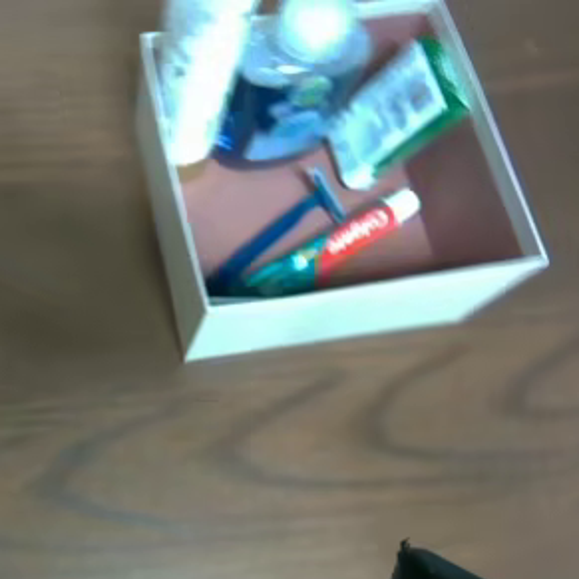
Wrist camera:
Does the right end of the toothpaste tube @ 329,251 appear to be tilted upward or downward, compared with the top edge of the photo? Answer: Upward
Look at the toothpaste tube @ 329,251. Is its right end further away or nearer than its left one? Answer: Further away
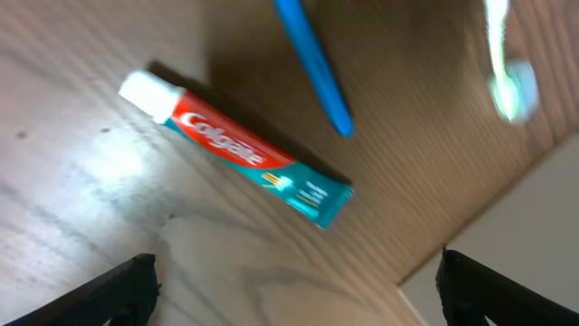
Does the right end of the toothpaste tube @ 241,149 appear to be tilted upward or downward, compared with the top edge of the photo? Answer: Downward
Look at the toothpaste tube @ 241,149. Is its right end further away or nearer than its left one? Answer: Further away
